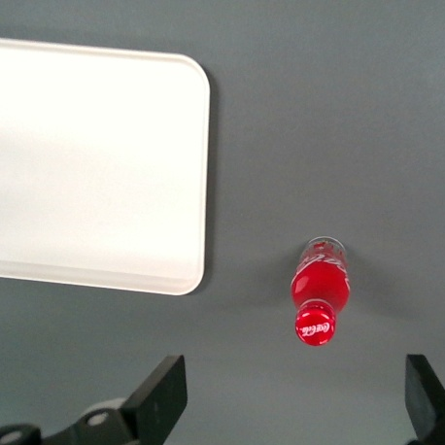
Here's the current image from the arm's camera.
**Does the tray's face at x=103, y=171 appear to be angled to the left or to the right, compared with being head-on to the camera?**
Left

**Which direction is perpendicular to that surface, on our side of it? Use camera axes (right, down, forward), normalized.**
[-0.27, 0.17, -0.95]

